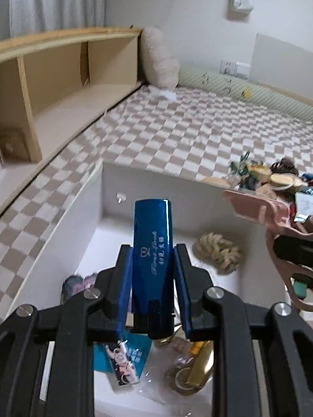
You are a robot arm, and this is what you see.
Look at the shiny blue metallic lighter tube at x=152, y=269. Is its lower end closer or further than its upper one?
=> Closer
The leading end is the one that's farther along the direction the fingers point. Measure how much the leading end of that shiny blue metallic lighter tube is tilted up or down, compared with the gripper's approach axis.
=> Up by 47 deg
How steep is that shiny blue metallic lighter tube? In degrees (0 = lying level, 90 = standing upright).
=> 20 deg
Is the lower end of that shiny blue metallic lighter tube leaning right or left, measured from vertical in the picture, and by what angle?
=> Left by 1 deg
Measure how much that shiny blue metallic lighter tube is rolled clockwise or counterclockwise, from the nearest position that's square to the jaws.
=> Clockwise by 1 deg
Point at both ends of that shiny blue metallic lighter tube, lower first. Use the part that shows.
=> x=151, y=338 and x=153, y=199
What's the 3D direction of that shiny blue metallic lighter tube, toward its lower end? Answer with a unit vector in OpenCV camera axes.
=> [0.00, 0.91, -0.41]
